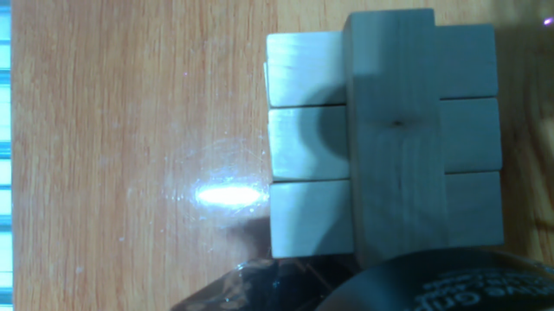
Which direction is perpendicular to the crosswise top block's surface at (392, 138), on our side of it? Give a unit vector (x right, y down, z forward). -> [-0.02, -0.01, -1.00]
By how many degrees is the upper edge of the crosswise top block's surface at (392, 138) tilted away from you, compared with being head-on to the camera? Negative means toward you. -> 3
